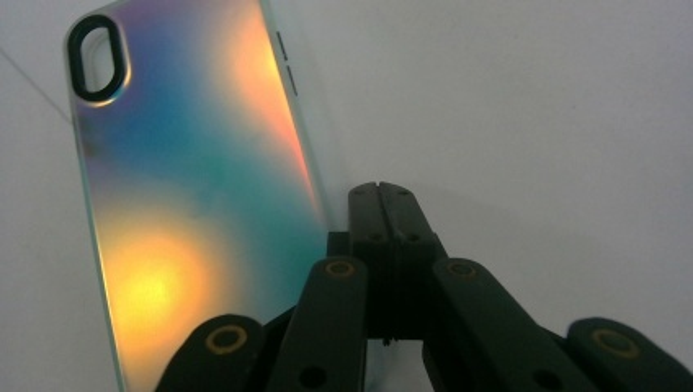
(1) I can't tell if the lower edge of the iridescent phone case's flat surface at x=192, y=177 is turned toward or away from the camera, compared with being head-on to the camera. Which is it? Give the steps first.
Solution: Normal (right, down, forward): x=-0.09, y=-0.14, z=-0.99
Result: Toward the camera.
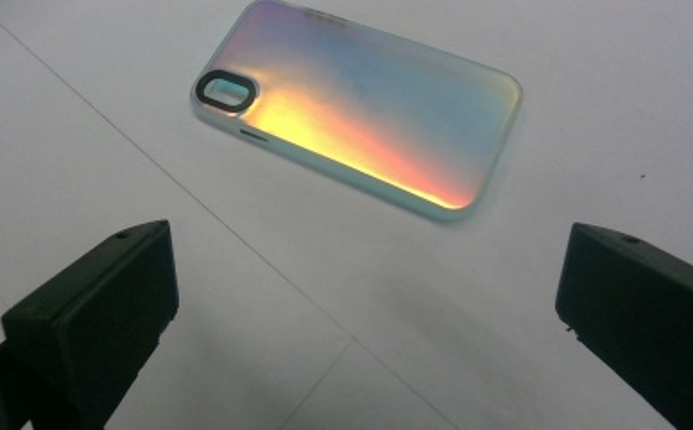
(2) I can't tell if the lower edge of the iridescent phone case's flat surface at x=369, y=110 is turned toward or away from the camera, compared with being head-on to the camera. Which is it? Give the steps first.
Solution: Normal (right, down, forward): x=-0.01, y=-0.35, z=-0.94
Result: Toward the camera.
